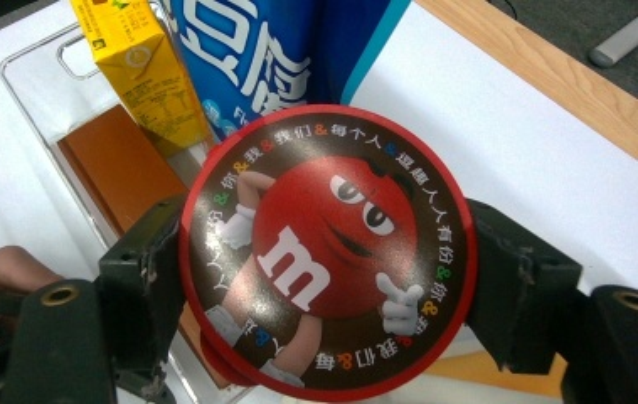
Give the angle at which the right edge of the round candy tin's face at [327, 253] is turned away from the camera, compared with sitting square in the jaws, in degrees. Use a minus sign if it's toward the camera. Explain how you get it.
Normal (right, down, forward): [0.08, -0.18, -0.98]
Line between the fingertips: [0.99, 0.01, 0.11]
Result: -1
